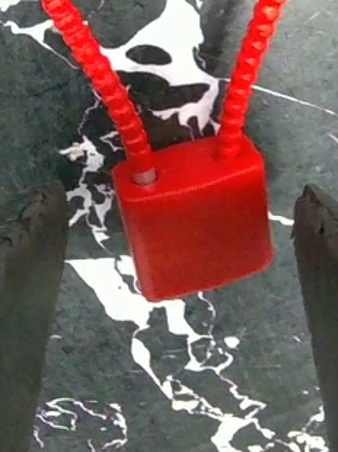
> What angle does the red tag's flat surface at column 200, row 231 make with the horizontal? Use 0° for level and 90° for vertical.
3°
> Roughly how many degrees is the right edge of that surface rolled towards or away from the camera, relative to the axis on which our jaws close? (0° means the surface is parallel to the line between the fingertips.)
away by 12°
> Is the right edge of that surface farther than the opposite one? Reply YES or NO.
YES
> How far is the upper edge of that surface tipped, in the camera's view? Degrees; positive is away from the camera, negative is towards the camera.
-35
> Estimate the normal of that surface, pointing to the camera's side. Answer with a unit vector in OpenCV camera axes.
(0.18, 0.55, -0.81)
